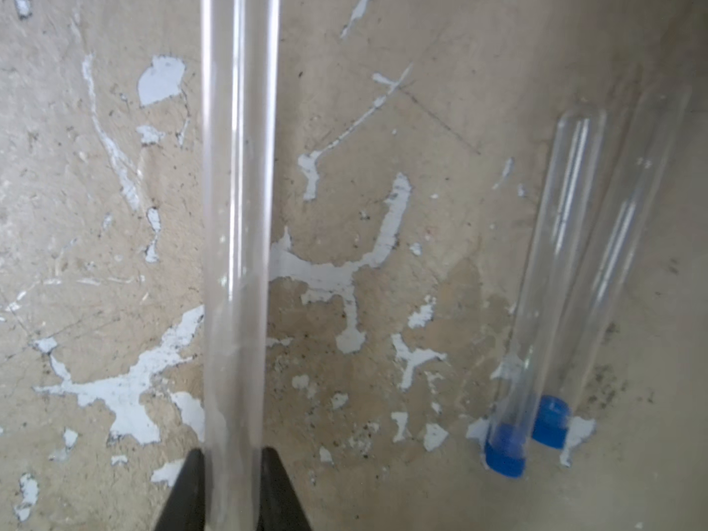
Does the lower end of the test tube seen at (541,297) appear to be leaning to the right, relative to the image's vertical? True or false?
false

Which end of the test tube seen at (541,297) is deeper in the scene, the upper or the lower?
the lower end

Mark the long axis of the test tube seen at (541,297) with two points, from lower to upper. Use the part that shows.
(495,471) and (592,103)

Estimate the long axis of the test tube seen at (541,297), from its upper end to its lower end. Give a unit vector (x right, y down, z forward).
x=-0.14, y=0.98, z=0.13

